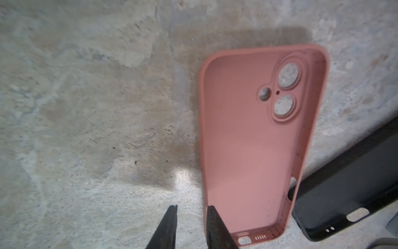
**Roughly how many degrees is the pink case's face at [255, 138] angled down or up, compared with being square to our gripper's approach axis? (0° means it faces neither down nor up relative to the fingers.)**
5° up

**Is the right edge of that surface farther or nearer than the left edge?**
farther

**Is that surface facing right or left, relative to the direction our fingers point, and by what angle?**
7° right

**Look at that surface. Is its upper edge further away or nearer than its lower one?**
nearer

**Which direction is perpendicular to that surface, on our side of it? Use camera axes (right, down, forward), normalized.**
(0.17, 0.31, -0.93)

